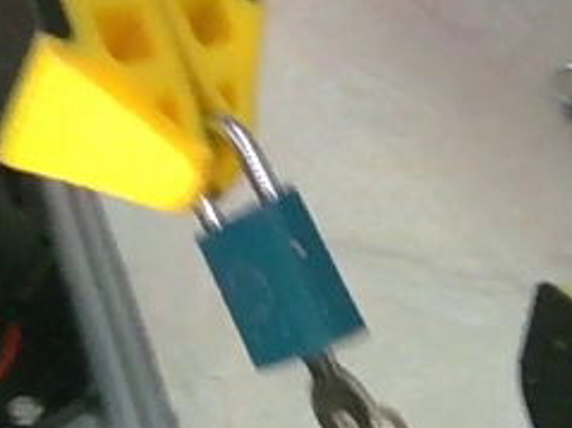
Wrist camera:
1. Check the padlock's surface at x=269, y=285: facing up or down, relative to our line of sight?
Down
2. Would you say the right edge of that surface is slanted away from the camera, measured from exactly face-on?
No
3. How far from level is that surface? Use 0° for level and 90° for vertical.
54 deg
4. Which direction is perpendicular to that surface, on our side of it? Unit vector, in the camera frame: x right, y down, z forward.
(-0.63, 0.28, -0.73)
